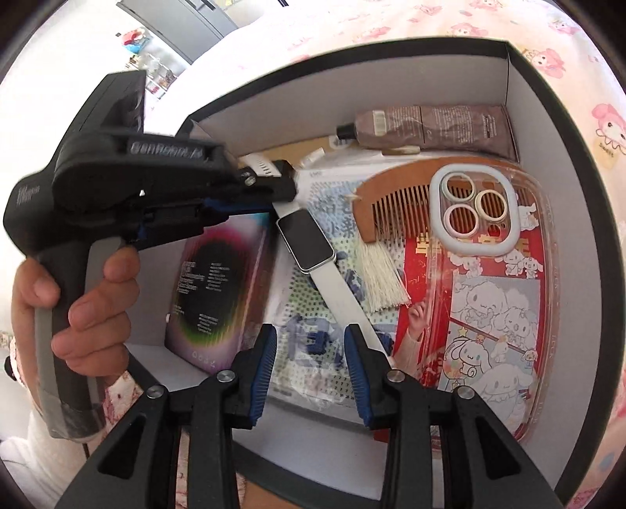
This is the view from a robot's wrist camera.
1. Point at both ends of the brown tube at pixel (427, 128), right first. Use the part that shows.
(517, 136) and (336, 133)
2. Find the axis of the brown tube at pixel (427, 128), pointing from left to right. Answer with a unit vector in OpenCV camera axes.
(0.90, 0.06, -0.44)
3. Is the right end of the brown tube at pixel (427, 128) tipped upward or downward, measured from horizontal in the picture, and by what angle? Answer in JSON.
{"direction": "down", "degrees": 1}
